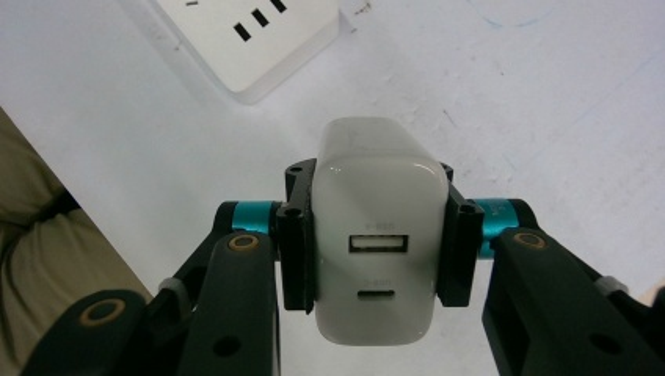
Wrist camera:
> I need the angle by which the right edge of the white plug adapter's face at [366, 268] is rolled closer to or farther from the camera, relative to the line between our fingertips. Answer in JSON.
{"direction": "closer", "degrees": 1}
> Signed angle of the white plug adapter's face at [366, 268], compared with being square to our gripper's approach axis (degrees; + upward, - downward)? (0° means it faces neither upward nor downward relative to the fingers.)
-2
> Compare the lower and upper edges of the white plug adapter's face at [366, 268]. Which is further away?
the lower edge
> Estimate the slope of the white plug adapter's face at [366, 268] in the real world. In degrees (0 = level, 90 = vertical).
21 deg
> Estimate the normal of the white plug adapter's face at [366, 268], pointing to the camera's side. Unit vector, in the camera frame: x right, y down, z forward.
x=-0.01, y=0.34, z=-0.94
